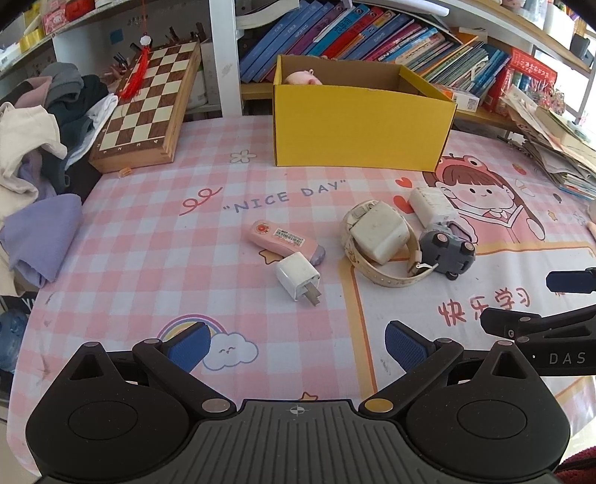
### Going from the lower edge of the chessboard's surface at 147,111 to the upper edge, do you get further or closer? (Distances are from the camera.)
further

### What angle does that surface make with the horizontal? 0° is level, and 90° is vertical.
26 deg

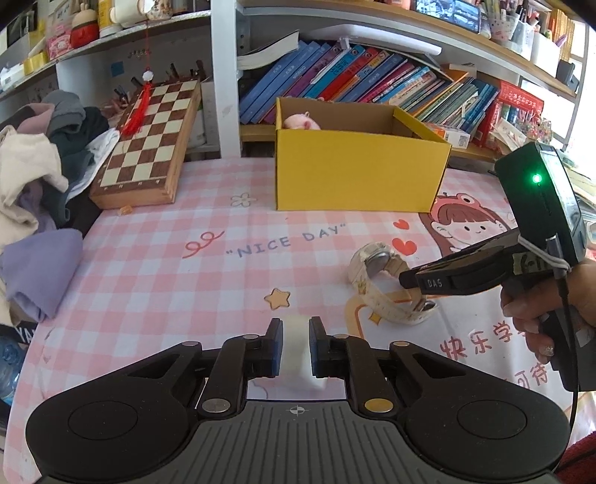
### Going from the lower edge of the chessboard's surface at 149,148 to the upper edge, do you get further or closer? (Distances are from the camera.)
further

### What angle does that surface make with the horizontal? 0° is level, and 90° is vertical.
26 deg

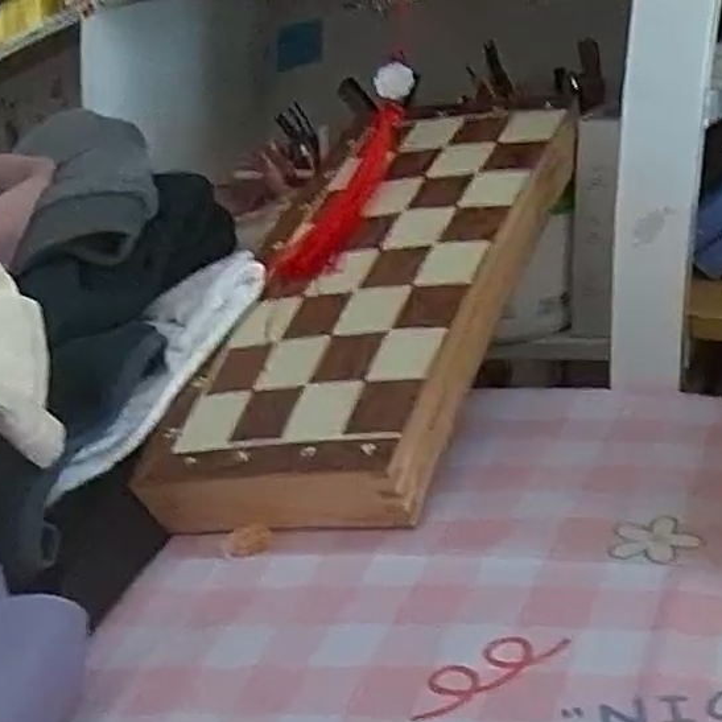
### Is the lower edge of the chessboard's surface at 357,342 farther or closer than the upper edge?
closer

